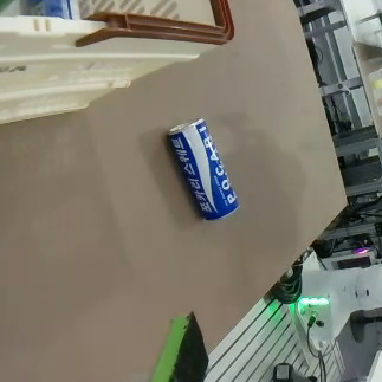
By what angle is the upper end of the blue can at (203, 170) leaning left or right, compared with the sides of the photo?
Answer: left by 21°
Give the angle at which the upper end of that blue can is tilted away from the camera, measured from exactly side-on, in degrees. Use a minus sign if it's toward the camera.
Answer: -13
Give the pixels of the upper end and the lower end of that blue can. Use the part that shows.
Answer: (185, 122) and (222, 217)
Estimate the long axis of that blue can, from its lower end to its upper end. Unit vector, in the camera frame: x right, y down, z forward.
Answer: x=-0.37, y=-0.89, z=-0.25
